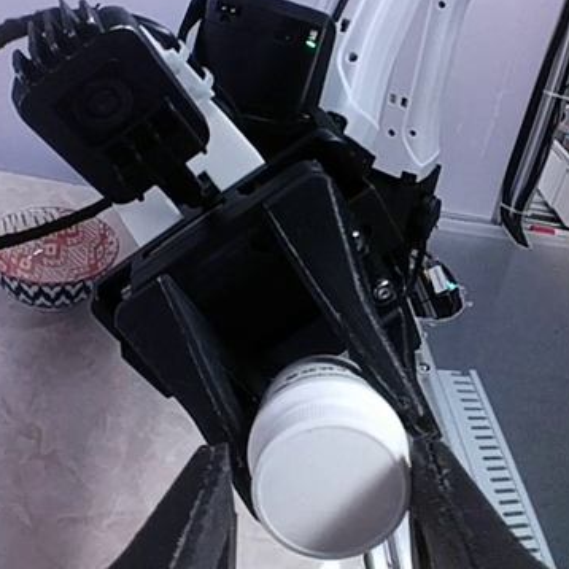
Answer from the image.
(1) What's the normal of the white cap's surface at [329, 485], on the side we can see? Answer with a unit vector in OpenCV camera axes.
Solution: x=-0.01, y=0.00, z=-1.00
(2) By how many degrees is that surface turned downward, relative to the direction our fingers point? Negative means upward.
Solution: -36
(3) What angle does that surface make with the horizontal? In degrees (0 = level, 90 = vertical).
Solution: 56 deg
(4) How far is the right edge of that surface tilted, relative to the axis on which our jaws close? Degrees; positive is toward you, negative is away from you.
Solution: -3
